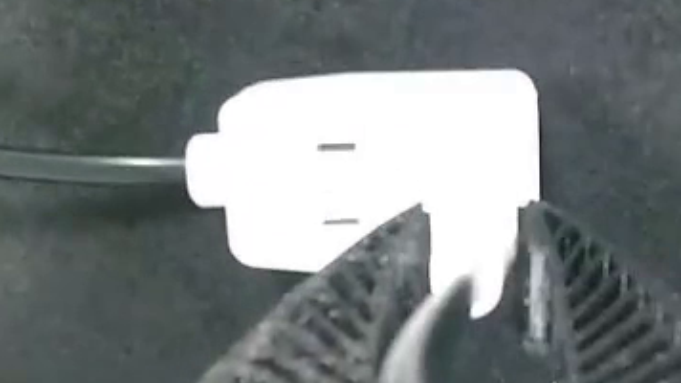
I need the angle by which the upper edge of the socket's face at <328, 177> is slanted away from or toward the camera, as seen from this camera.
Toward by 11 degrees.
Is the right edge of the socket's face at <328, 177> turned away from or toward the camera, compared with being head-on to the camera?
Toward.
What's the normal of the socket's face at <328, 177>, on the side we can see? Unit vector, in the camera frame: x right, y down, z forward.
(-0.42, 0.19, -0.89)
